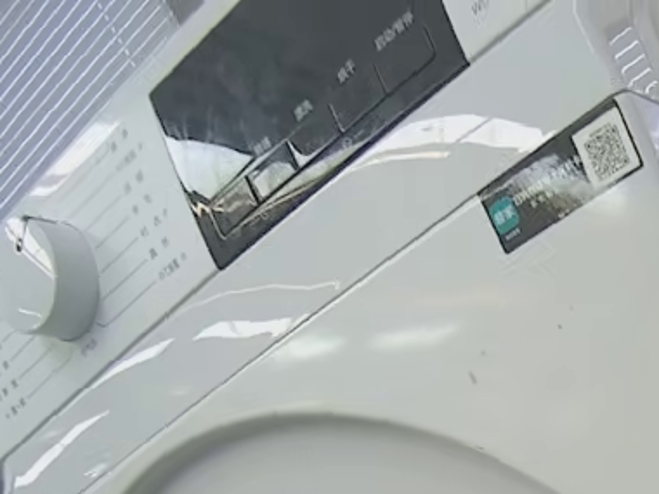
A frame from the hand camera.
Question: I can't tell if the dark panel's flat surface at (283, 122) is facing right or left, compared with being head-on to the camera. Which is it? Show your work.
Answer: Normal (right, down, forward): (-0.66, -0.05, -0.75)
Result: left

